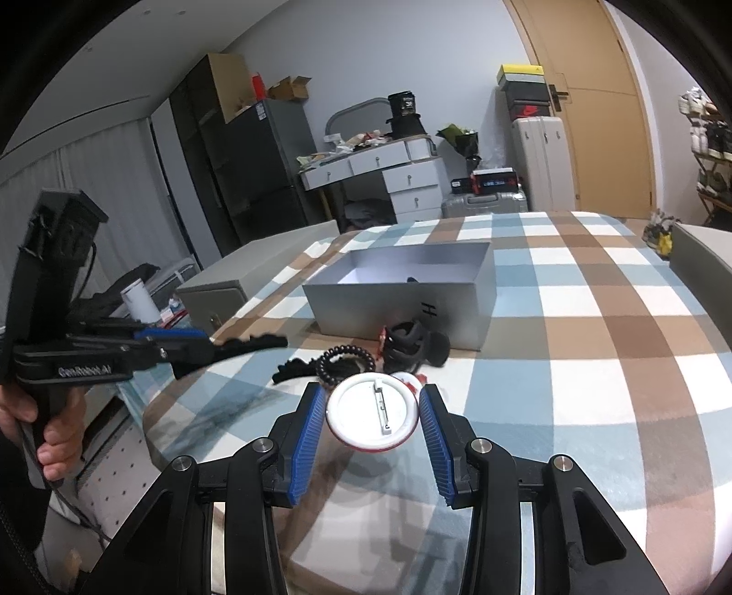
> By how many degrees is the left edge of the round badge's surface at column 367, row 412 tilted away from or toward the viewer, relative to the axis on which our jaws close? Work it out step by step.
Normal (right, down, forward): (0.04, -0.70, -0.71)
Line between the fingertips: (1.00, 0.00, -0.02)
Result: 3 deg toward the viewer
